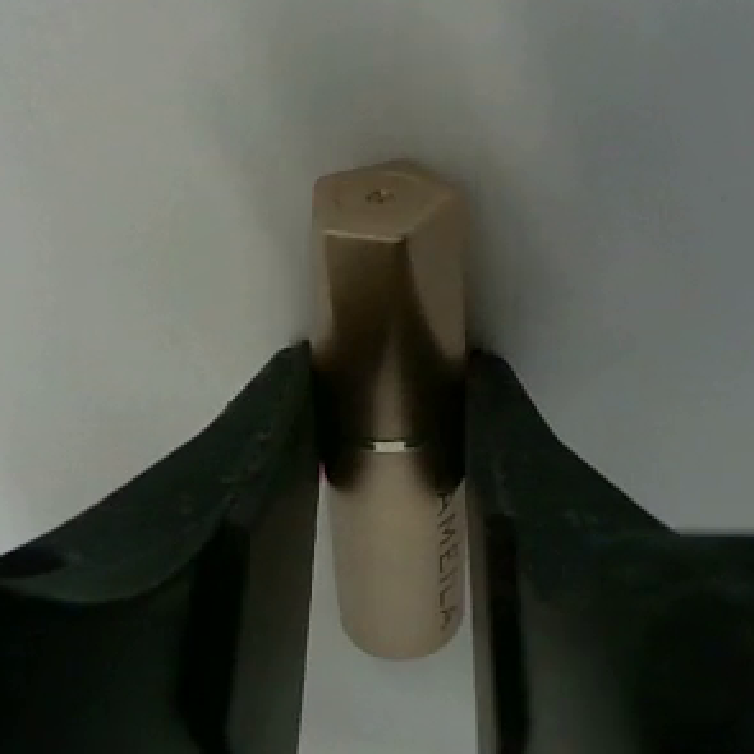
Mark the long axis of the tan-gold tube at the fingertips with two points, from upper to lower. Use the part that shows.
(386, 162) and (397, 658)
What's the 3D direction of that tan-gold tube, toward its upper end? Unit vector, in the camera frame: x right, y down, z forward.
[-0.03, -0.82, -0.58]
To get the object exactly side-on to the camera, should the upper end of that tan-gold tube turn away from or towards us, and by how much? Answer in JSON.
{"turn": "away", "degrees": 39}
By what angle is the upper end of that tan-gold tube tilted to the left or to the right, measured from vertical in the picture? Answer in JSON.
{"direction": "left", "degrees": 1}
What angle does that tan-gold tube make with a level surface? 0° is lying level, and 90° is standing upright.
6°
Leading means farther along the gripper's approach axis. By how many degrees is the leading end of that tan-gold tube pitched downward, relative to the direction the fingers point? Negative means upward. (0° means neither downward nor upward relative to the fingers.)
-68
